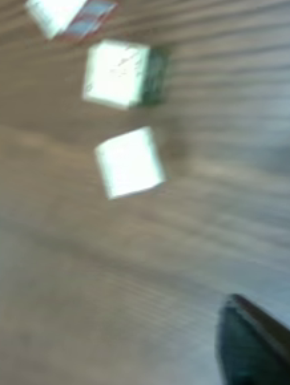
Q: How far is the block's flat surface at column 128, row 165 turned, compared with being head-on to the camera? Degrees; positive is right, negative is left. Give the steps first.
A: Normal (right, down, forward): x=-0.47, y=0.18, z=-0.86
Result: -30
